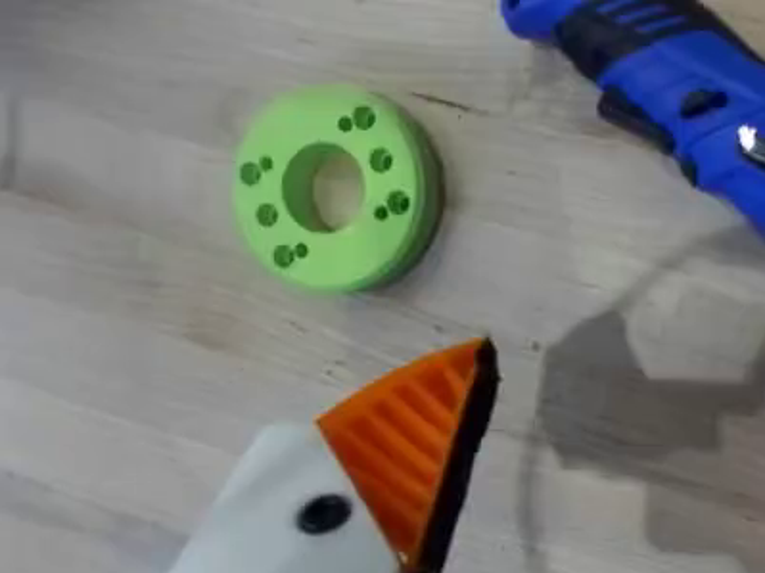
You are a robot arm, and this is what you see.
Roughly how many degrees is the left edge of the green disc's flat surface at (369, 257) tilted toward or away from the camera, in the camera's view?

Away by 28 degrees.

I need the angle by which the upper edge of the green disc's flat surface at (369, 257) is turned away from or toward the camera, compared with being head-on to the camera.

Away by 2 degrees.

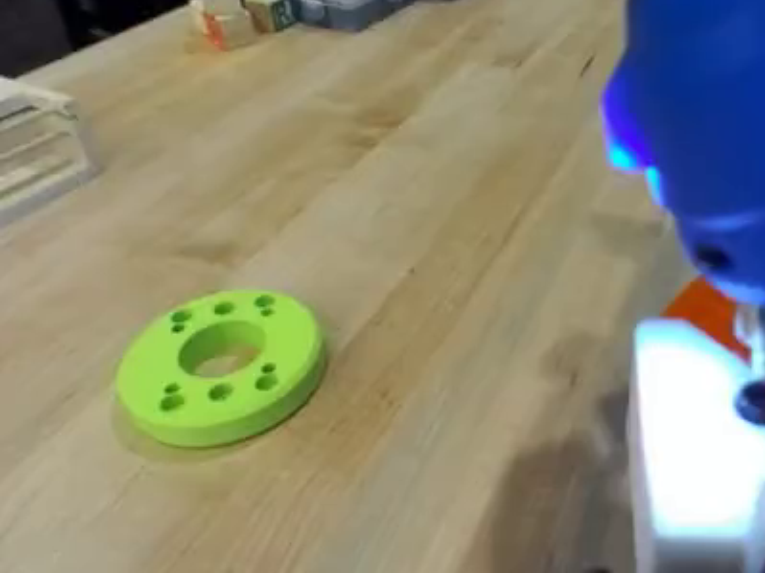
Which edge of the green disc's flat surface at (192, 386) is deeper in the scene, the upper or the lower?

Upper.

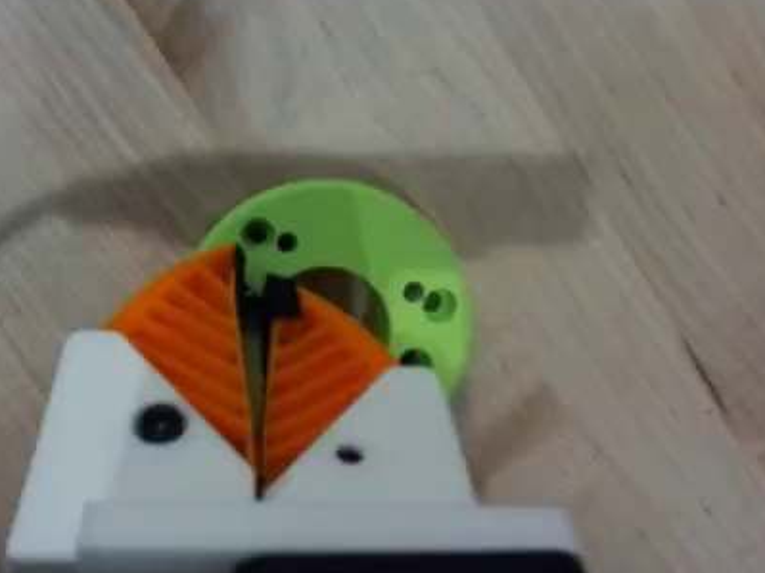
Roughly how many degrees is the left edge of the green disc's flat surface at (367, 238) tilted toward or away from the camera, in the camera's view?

Toward by 12 degrees.

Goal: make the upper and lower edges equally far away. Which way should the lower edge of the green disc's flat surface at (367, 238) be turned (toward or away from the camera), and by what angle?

Turn it away from the camera by 5 degrees.

